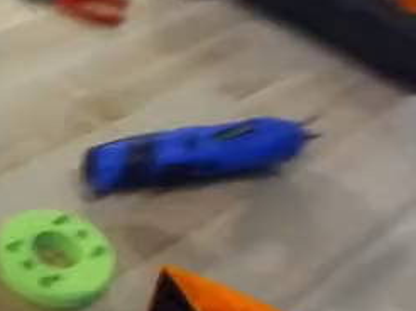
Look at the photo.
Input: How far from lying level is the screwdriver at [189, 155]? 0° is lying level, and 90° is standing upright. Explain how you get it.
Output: Ends: right [315, 135]; left [82, 173]
Axis, left to right (right, down, forward): x=0.81, y=-0.12, z=0.57
Up: x=0.37, y=-0.73, z=-0.57
Result: 3°
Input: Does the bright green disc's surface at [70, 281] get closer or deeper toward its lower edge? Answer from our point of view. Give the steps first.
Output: Normal (right, down, forward): x=0.36, y=-0.72, z=-0.59
Result: Closer
